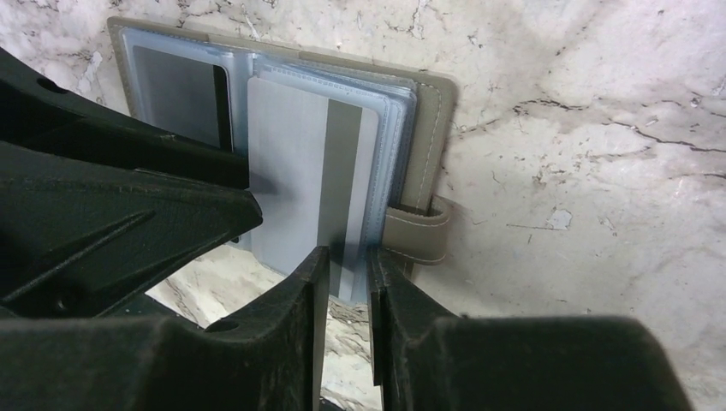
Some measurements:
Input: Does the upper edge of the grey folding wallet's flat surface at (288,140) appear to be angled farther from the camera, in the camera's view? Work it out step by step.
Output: Normal (right, down, forward): [-0.48, 0.38, -0.79]
Result: No.
